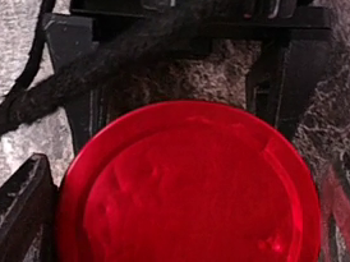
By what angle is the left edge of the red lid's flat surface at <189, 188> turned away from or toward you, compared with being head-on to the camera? toward me by 4°
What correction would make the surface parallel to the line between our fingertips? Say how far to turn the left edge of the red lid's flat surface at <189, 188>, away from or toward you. turn it away from me by 4°
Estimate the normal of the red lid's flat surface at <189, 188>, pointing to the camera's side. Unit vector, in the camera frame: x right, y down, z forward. (0.03, -0.03, -1.00)
